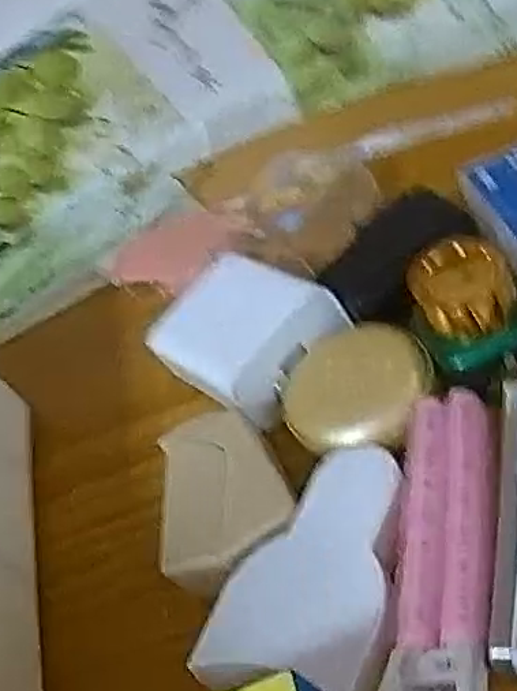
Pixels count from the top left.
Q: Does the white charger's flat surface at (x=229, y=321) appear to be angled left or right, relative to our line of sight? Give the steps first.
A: Normal (right, down, forward): [-0.47, -0.56, -0.68]
Result: left
